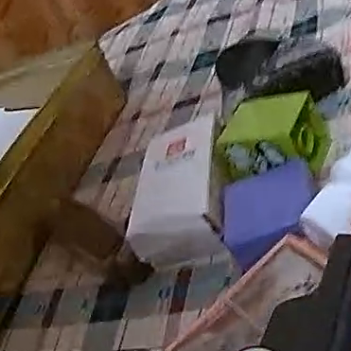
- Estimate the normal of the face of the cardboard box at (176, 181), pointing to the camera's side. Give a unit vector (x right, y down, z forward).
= [-0.48, -0.72, -0.51]
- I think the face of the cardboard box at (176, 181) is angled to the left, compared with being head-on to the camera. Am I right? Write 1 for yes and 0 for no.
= 1
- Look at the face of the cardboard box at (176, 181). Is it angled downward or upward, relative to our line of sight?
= Up.
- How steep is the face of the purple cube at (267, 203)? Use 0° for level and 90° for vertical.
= 3°.
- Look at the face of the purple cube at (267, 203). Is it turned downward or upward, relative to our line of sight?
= Up.
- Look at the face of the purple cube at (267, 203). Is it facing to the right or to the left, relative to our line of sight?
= Left.
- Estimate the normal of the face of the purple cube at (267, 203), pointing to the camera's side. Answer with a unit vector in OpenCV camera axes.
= [-0.48, -0.70, -0.52]
